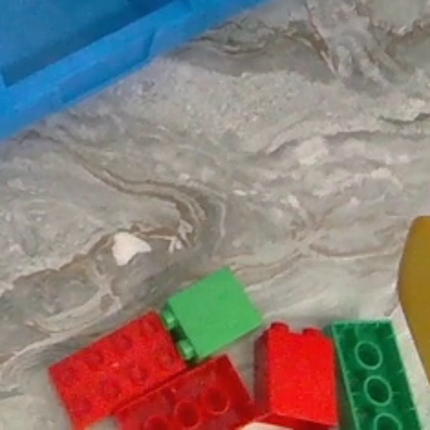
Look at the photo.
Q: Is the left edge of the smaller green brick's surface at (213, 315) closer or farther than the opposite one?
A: closer
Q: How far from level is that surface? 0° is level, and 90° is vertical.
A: 2°
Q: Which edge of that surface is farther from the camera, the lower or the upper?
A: upper
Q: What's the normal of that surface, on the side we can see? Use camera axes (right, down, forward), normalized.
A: x=0.18, y=-0.32, z=-0.93
